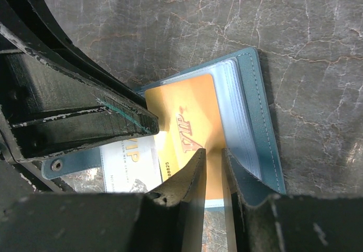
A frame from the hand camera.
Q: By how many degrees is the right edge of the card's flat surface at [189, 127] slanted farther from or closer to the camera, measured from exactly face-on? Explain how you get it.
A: Normal (right, down, forward): [-0.46, 0.14, -0.88]
Result: Closer by 26°.
